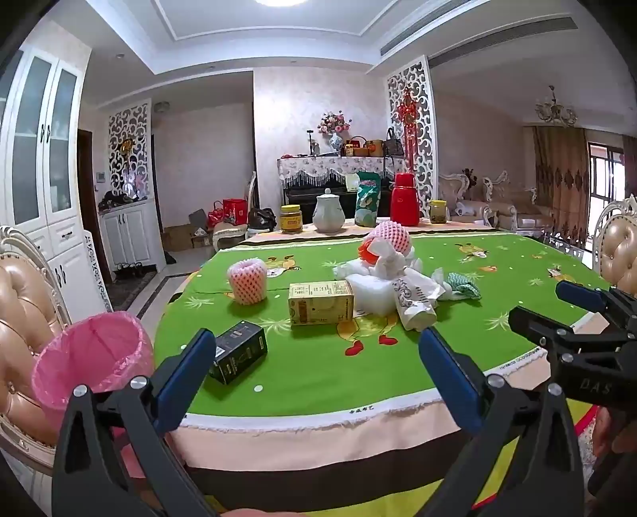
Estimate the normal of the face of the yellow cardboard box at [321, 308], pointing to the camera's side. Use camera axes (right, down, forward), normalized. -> [0.06, 0.34, -0.94]
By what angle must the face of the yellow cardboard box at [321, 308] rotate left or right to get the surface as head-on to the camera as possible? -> turn it left by 5°
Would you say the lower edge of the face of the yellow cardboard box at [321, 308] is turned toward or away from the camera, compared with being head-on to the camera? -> away
